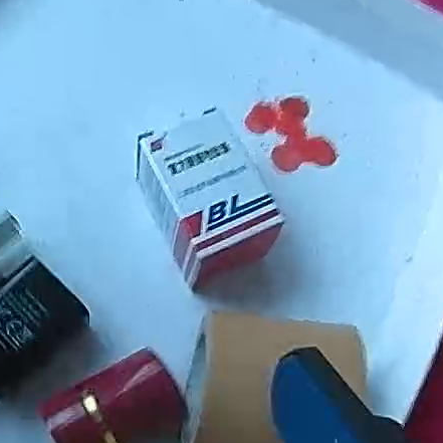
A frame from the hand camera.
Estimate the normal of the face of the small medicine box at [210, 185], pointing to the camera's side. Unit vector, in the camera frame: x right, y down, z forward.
[0.16, -0.39, -0.91]

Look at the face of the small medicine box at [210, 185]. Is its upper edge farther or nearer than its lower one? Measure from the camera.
Farther.

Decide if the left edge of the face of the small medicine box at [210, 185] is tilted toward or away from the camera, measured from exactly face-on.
Toward.

